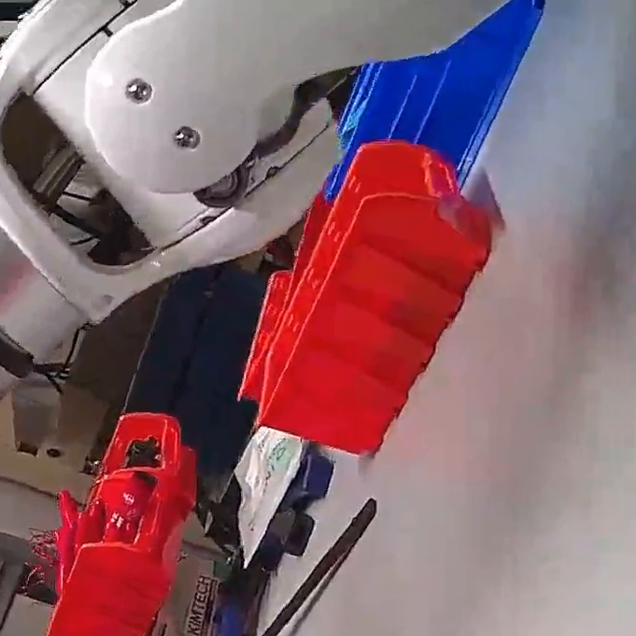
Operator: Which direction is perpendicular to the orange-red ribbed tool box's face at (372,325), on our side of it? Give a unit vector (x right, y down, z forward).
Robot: [0.08, 0.42, -0.90]
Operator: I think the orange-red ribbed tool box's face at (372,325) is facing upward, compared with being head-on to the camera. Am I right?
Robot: no
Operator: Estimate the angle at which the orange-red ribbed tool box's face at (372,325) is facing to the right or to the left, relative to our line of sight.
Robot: right by 7 degrees
